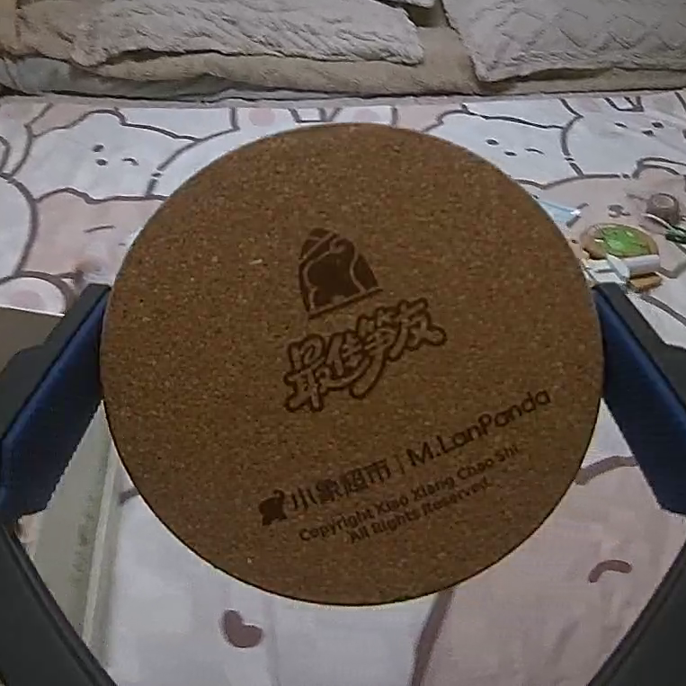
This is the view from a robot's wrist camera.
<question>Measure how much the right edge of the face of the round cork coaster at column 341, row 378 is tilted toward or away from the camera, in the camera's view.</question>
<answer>0°.</answer>
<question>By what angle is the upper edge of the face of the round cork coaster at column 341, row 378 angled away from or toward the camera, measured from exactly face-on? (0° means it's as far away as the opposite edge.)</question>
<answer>Away by 1°.</answer>
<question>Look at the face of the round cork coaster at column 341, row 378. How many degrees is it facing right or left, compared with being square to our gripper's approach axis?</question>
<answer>0°.</answer>
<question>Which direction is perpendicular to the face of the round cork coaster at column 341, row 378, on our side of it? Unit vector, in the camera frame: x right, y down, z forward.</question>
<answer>(0.01, -0.08, -1.00)</answer>
